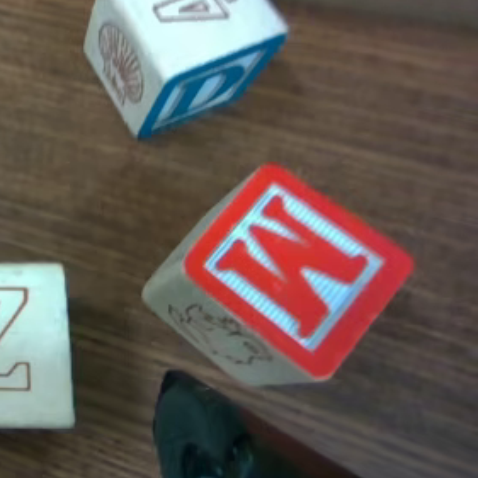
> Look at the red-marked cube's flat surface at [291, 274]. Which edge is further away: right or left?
Right
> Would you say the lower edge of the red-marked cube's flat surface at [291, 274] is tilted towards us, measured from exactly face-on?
Yes
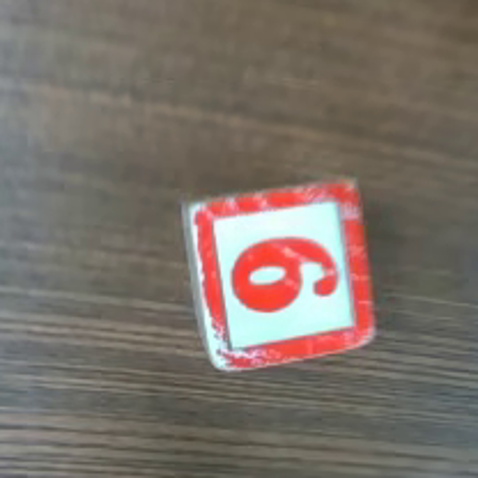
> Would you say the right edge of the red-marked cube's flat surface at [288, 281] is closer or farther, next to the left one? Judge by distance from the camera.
Farther
